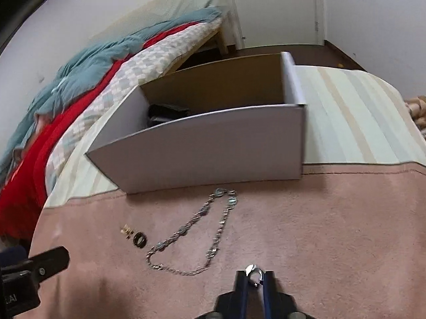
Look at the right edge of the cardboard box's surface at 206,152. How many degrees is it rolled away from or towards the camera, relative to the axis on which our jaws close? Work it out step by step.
Normal (right, down, forward): x=-0.14, y=0.73, z=-0.67
Line between the fingertips: x=0.98, y=-0.03, z=-0.20
Result: Towards by 1 deg
